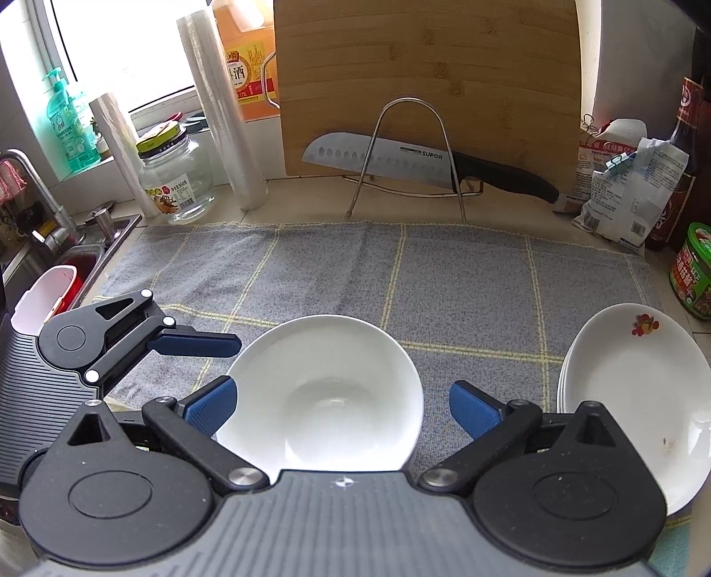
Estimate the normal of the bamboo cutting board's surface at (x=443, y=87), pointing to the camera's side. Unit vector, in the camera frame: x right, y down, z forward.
(-0.22, 0.48, -0.85)
